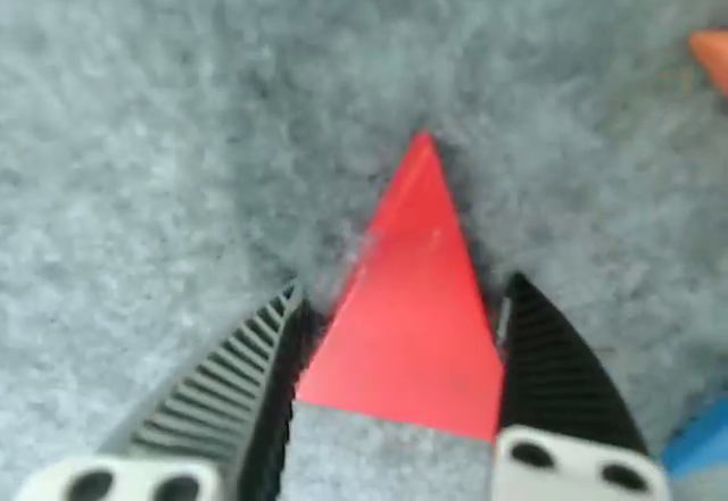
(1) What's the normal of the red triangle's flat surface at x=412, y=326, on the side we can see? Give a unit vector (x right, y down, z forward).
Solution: [0.04, 0.56, -0.83]
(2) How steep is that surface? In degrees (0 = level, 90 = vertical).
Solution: 4 degrees
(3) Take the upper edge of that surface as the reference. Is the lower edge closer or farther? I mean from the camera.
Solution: Farther
